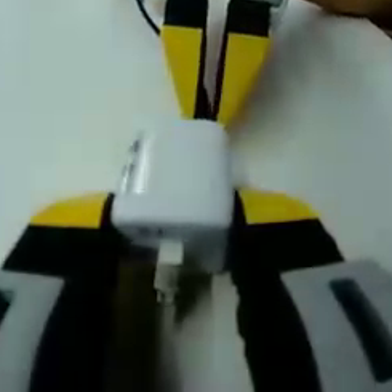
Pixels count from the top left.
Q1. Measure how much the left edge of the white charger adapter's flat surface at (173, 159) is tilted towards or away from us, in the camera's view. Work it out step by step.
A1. Normal (right, down, forward): [0.06, -0.68, -0.73]
Result: 2 degrees towards us.

